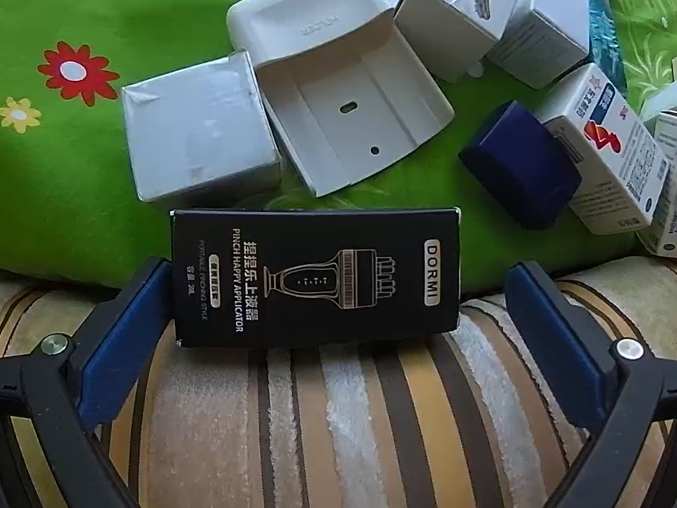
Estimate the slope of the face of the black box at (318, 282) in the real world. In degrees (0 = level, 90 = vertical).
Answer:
10°
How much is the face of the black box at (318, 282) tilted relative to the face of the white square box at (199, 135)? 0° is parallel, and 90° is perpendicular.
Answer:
10°
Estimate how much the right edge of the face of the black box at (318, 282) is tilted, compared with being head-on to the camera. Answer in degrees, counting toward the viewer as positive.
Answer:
-8
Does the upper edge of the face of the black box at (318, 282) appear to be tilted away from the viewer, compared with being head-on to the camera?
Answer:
No
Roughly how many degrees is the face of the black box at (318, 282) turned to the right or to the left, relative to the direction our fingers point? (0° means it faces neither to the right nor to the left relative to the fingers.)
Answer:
11° right
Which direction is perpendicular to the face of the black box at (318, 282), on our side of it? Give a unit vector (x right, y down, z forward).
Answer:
(0.18, 0.11, -0.98)
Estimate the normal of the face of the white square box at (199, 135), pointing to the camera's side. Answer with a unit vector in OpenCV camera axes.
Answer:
(0.15, -0.06, -0.99)
